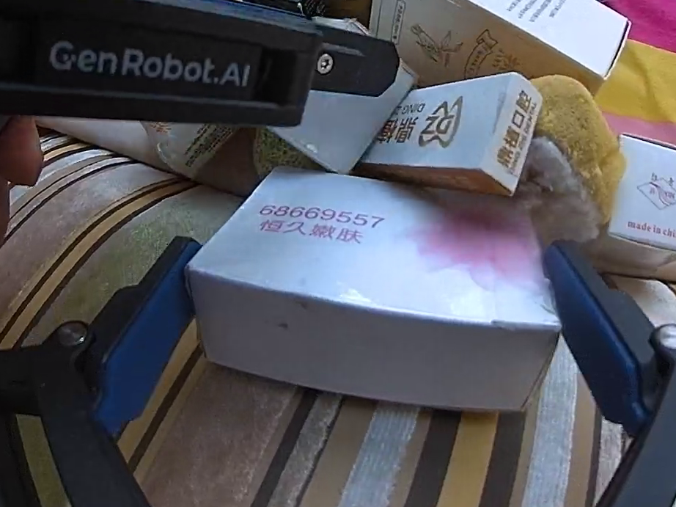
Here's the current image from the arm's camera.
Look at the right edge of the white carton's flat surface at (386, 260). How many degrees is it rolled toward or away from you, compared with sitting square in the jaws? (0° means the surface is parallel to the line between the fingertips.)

Away from me by 3 deg

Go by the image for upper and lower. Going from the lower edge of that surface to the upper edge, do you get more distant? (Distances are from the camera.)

Yep

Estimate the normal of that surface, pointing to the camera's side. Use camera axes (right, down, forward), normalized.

[0.02, -0.80, -0.60]

